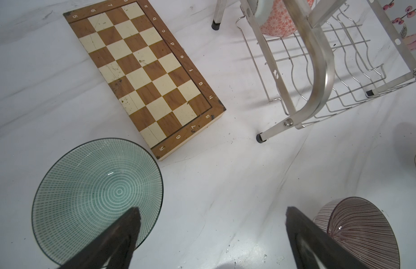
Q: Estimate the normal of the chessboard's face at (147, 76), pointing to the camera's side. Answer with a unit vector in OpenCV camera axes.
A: [0.17, -0.23, -0.96]
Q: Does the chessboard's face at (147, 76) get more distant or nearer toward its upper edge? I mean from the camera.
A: More distant.
